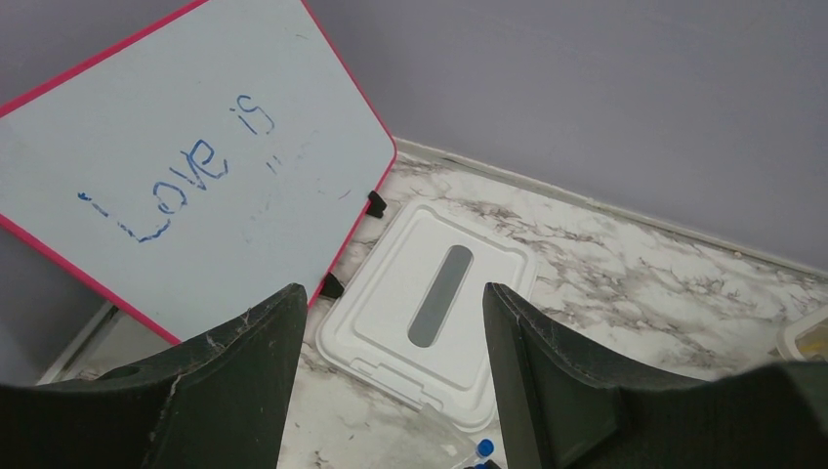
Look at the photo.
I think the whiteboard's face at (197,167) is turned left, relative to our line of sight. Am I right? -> No
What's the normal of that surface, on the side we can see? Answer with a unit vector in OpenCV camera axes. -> x=0.81, y=-0.14, z=-0.56
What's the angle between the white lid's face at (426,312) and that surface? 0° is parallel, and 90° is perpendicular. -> 47°
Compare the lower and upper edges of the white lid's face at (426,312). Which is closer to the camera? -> Lower
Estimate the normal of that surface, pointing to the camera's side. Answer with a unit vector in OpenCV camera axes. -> x=0.21, y=-0.64, z=-0.74
